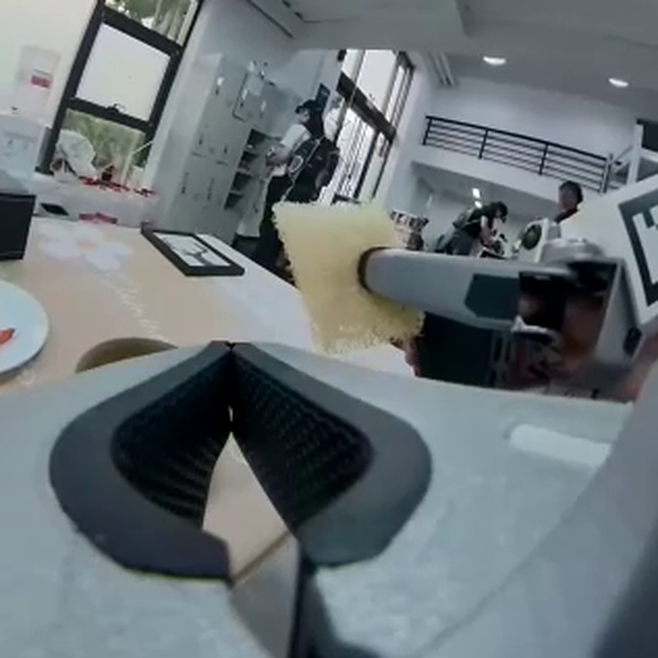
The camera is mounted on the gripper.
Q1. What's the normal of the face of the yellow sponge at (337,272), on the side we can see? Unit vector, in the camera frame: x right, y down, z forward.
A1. (0.17, 0.08, -0.98)

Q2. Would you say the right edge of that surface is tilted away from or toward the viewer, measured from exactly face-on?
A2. Away.

